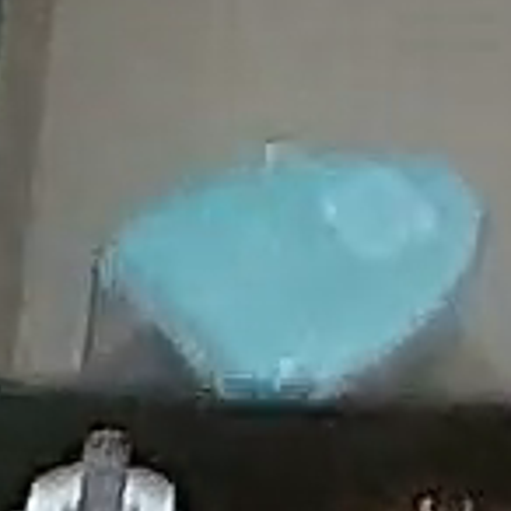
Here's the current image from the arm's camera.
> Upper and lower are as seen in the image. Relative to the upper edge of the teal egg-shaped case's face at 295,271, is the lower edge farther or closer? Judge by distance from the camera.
Closer
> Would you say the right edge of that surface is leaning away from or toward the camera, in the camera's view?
Away
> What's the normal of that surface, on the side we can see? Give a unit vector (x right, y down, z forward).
x=0.11, y=-0.73, z=-0.67
